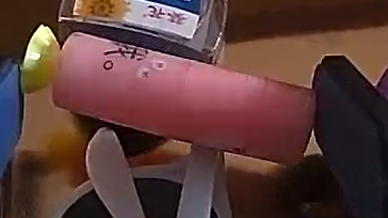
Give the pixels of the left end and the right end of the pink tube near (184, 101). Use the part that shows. (57, 64) and (311, 135)
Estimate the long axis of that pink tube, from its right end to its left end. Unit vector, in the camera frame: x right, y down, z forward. (-0.95, -0.27, 0.16)
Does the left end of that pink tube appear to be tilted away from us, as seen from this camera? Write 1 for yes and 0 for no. 1
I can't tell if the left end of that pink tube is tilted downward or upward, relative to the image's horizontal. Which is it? up
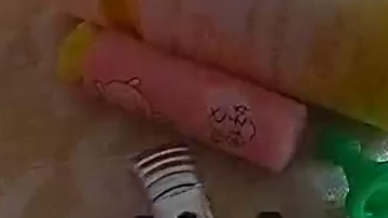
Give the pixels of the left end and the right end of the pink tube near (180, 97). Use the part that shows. (63, 45) and (297, 147)
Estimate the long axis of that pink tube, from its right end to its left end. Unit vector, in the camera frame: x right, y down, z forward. (-0.87, -0.38, 0.30)
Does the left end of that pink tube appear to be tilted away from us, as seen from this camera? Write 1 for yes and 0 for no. 1
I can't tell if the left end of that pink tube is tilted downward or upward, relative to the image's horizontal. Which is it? up
